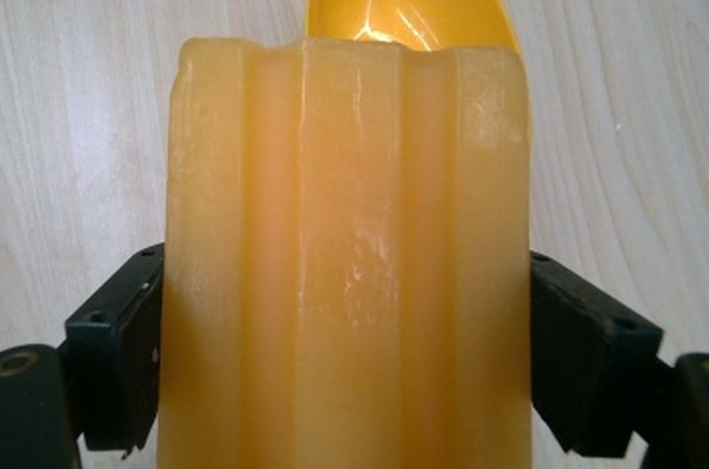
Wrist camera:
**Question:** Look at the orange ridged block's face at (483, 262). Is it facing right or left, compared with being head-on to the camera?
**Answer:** Right

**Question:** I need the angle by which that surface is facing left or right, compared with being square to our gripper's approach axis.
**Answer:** 1 degree left

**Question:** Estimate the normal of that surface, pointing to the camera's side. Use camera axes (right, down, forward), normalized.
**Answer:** [0.14, -0.03, -0.99]

